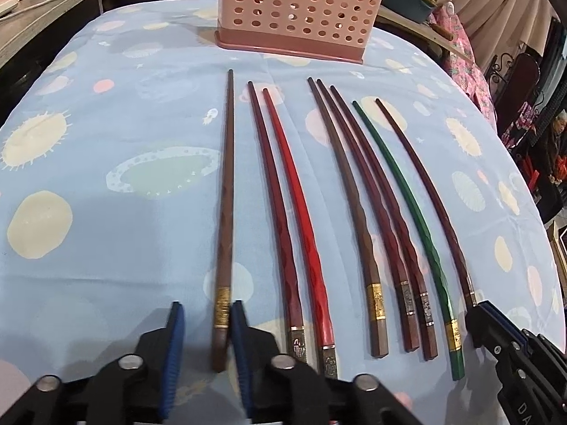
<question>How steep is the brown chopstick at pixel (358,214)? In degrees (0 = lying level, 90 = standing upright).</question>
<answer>0 deg.</answer>
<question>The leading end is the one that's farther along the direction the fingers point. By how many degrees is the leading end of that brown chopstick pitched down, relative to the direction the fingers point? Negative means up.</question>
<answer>-47</answer>
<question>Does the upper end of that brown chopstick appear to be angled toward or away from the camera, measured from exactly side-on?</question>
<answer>Away from the camera.</answer>
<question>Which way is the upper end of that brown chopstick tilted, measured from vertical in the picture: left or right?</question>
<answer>Left.</answer>
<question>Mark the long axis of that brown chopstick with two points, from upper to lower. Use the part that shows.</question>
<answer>(308,77) and (380,357)</answer>
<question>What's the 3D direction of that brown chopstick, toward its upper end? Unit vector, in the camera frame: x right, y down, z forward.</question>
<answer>[-0.10, -0.84, 0.53]</answer>
